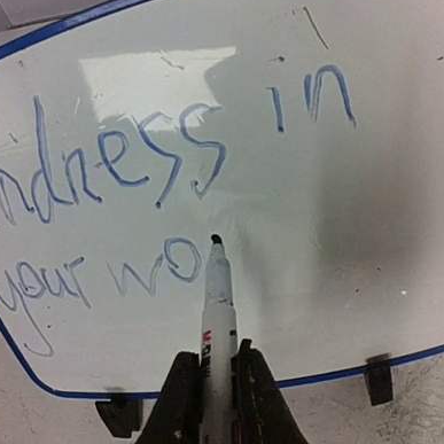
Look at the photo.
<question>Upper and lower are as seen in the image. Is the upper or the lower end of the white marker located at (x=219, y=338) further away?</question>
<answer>Upper</answer>
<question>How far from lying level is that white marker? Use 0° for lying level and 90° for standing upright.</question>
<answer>31°</answer>
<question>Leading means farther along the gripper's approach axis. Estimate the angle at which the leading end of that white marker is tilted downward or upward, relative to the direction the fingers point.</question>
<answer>7° down</answer>
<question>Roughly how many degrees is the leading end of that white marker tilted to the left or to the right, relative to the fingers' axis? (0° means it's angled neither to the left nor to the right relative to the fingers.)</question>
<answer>0°</answer>
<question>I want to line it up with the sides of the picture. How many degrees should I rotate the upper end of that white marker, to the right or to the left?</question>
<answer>0°</answer>
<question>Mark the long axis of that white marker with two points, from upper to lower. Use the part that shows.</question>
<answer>(x=219, y=234) and (x=218, y=443)</answer>
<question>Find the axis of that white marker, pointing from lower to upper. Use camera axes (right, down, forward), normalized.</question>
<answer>x=-0.01, y=-0.45, z=0.89</answer>
